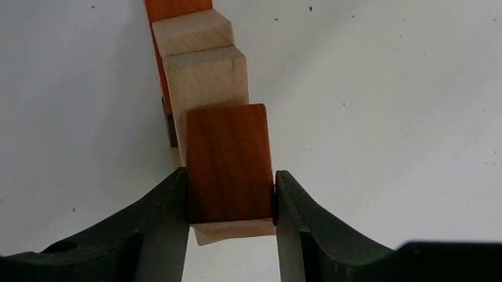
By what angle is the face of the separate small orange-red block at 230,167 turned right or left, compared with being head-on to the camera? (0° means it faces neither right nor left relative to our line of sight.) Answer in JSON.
{"direction": "left", "degrees": 5}
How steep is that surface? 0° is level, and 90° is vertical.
45°.
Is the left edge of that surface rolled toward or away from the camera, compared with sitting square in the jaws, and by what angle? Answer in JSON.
{"direction": "away", "degrees": 2}
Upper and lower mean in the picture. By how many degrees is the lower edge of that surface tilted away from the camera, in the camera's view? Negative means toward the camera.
-8
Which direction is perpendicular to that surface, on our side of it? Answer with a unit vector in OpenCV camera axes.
(-0.03, -0.20, -0.98)
